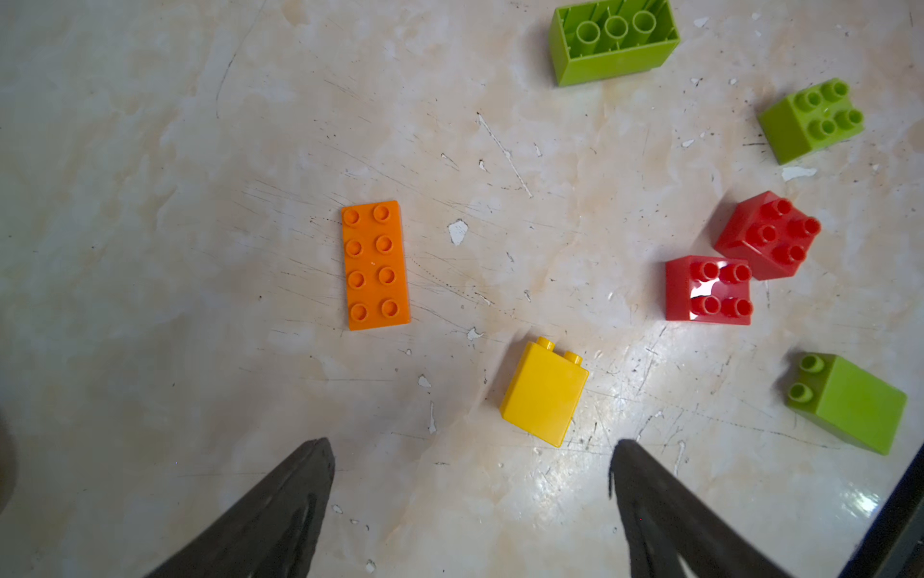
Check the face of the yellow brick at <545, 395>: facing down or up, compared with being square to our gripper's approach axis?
Up
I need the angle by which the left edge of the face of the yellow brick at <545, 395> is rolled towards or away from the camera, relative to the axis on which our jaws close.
0 degrees
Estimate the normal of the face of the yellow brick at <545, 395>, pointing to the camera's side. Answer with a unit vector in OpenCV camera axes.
[-0.01, -0.10, -0.99]
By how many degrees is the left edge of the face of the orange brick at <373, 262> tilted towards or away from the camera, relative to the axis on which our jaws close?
0 degrees
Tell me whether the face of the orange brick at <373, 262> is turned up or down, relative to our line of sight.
Up
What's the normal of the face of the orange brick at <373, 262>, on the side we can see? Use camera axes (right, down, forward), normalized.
[-0.02, -0.10, -0.99]
